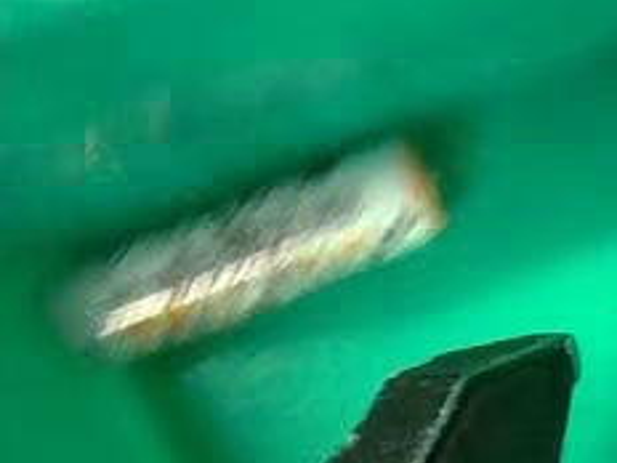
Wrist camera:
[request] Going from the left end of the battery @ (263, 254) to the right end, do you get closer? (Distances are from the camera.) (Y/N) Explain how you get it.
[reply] Ends: right (435, 185); left (69, 333)
Axis, left to right (right, down, forward): [0.90, -0.42, -0.16]
Result: Y
